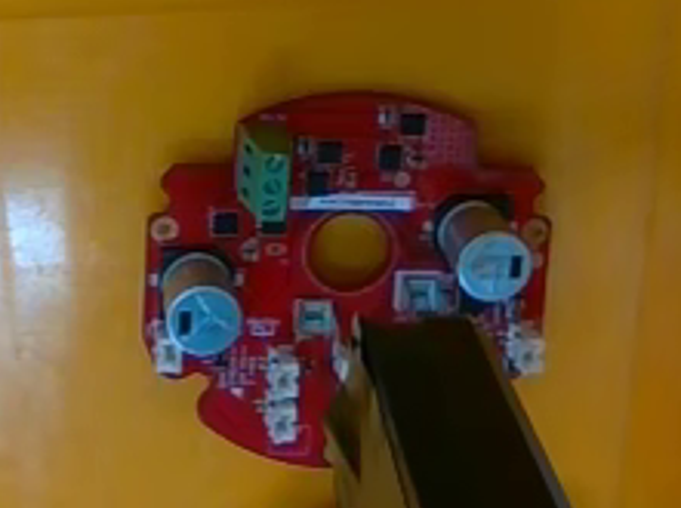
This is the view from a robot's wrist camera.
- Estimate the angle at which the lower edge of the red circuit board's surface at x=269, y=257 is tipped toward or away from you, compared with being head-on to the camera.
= 29 deg away
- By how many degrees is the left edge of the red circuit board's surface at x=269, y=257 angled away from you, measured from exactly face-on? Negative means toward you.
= -10
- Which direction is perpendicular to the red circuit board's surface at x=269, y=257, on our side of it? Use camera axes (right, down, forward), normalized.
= x=0.20, y=0.47, z=-0.86
